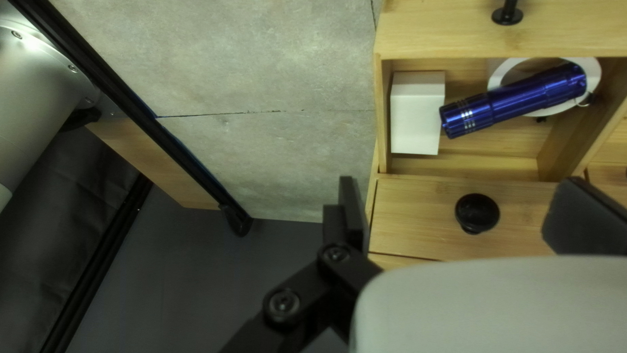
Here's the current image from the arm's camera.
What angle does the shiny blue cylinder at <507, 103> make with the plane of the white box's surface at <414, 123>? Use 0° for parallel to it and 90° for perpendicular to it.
17°
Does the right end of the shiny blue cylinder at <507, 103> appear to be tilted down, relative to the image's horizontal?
No
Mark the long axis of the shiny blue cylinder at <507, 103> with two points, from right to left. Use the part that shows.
<585, 75> and <442, 125>
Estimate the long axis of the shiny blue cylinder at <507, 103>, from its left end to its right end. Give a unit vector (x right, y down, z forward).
x=0.92, y=-0.31, z=-0.24
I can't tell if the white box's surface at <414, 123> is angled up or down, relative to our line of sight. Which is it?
Down
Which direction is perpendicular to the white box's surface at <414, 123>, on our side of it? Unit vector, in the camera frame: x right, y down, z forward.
x=-0.23, y=0.75, z=-0.62
